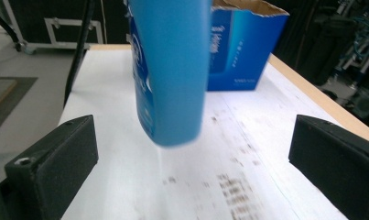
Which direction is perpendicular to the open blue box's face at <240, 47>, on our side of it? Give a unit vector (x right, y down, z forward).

[0.22, 0.65, -0.73]

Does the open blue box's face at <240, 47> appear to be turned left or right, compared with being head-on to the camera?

right

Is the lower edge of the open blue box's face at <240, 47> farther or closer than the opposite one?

farther

